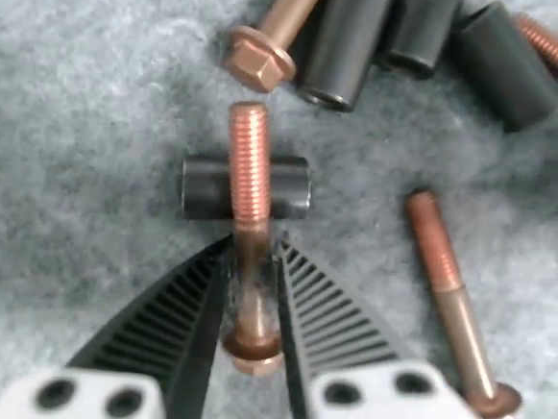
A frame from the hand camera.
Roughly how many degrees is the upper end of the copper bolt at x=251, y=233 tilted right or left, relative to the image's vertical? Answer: left by 1 degree
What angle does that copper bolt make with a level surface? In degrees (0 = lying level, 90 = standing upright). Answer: 11 degrees
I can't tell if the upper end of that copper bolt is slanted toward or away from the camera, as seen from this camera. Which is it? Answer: toward the camera
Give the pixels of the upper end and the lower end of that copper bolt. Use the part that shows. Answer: x=249, y=102 and x=254, y=375
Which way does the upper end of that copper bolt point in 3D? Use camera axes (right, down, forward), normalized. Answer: (0.00, -0.95, -0.30)
